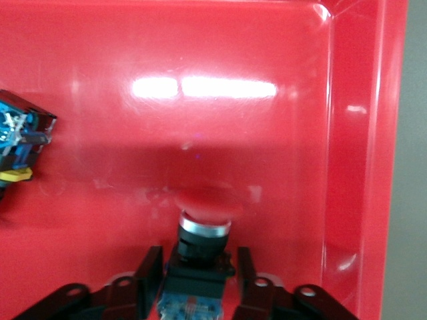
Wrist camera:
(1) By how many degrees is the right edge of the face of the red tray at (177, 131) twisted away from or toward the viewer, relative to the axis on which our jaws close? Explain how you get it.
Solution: Normal (right, down, forward): x=0.04, y=0.13, z=-0.99
Line between the fingertips: x=1.00, y=-0.02, z=-0.01
Result: away from the viewer by 3°
